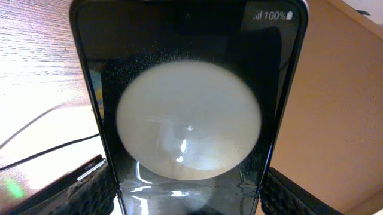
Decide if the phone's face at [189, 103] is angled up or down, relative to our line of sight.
Down.
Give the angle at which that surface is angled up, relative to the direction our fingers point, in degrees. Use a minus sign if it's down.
-1
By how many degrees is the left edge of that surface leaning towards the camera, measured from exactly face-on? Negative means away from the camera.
-1
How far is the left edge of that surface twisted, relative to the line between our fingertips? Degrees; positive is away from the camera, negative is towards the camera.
0
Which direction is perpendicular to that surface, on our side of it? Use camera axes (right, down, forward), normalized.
(-0.01, 0.45, -0.89)
